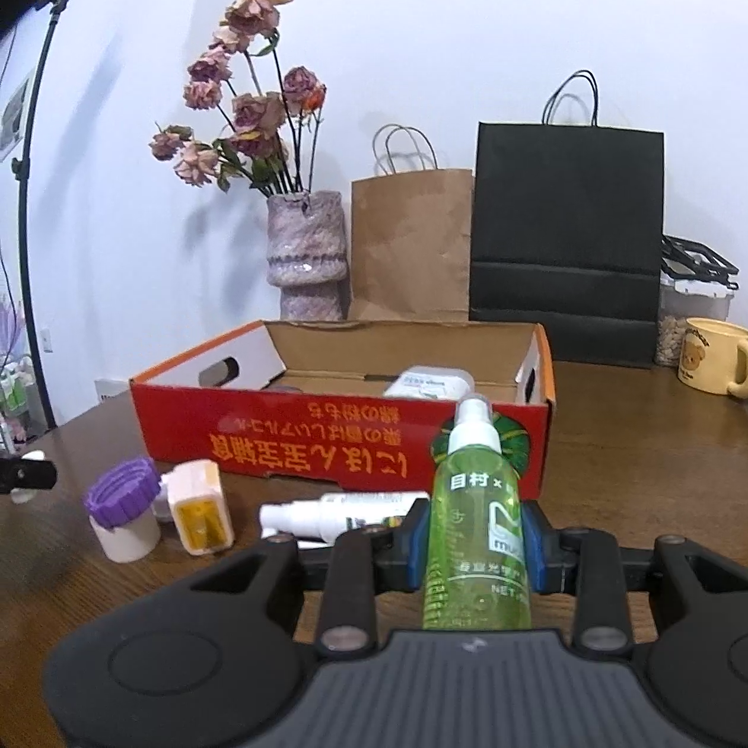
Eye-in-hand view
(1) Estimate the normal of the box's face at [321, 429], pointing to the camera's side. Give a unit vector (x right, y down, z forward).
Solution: (-0.31, 0.36, -0.88)
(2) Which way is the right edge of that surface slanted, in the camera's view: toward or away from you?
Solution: Toward me.
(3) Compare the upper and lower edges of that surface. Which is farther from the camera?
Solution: The lower edge.
